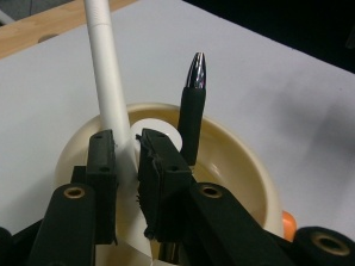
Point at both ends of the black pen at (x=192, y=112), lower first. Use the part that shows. (x=186, y=169) and (x=197, y=53)
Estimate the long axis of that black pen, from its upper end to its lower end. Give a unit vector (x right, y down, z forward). (-0.08, 0.99, 0.11)
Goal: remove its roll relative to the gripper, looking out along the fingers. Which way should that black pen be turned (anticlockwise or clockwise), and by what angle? turn it anticlockwise by 2°
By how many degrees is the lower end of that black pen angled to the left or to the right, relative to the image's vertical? to the left by 5°
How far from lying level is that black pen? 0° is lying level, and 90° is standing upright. 48°
